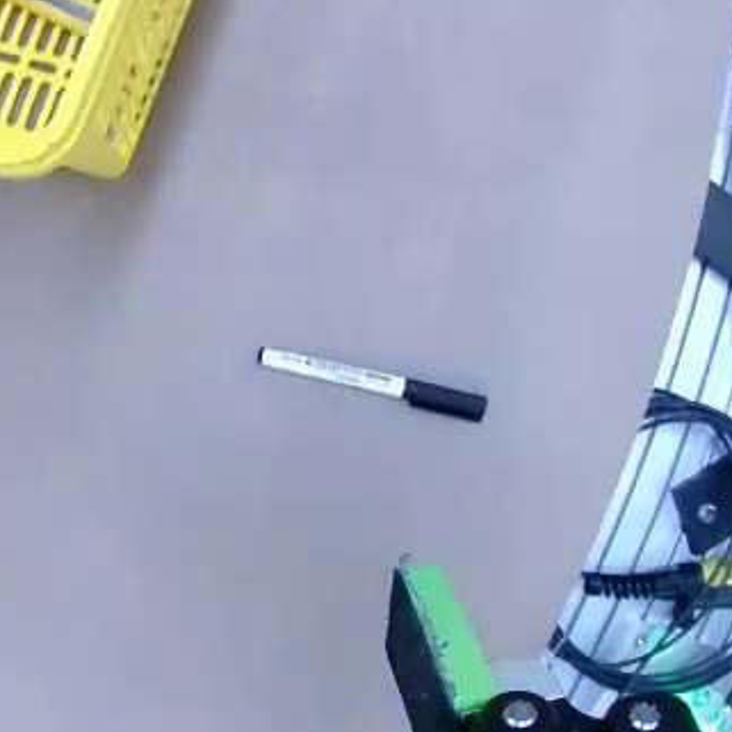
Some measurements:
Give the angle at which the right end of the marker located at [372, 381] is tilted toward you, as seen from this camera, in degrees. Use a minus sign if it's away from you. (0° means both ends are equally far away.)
0
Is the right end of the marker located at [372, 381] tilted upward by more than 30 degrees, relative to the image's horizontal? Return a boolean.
False
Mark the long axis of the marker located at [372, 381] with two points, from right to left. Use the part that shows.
[485, 410] and [258, 353]
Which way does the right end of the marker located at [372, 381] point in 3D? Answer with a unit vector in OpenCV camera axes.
(0.97, 0.24, -0.01)
